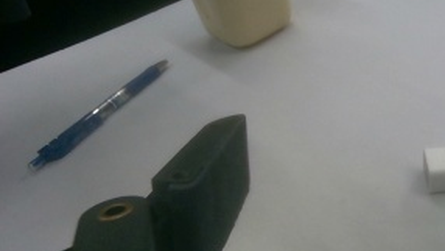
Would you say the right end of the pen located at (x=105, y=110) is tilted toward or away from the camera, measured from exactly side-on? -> Away
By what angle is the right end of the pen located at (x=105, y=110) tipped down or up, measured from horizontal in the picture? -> Up by 39 degrees
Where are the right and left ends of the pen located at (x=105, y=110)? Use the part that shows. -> (x=166, y=61) and (x=31, y=169)
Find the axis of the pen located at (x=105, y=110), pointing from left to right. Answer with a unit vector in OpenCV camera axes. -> [0.54, -0.67, 0.51]
